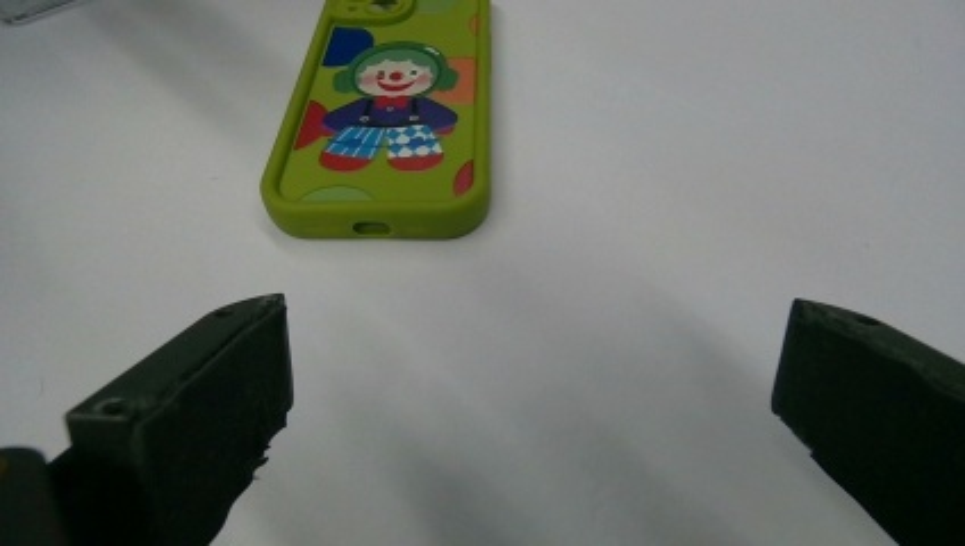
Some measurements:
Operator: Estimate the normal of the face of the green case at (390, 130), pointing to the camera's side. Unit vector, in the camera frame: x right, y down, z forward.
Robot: [-0.02, -0.56, -0.83]
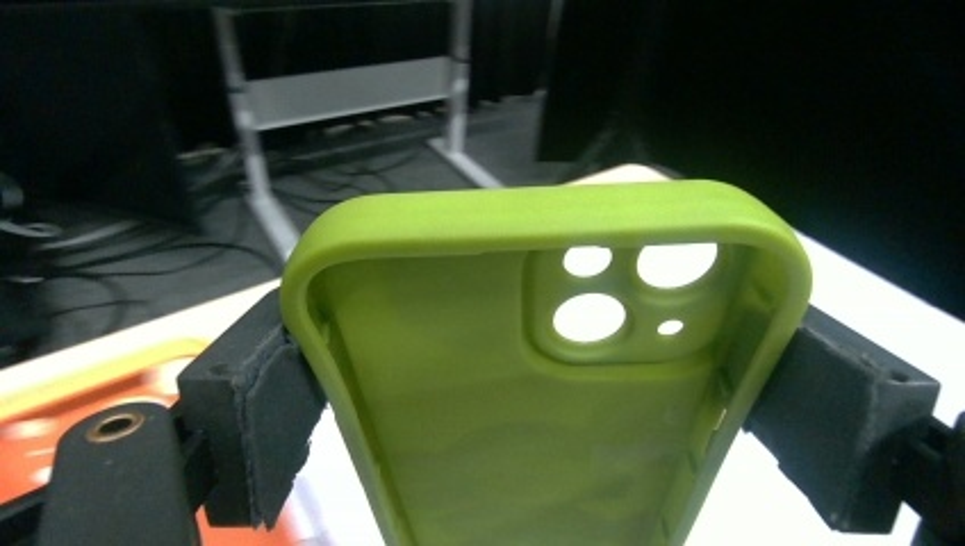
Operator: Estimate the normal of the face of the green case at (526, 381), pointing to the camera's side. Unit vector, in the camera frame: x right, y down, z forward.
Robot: [0.01, 0.54, -0.84]
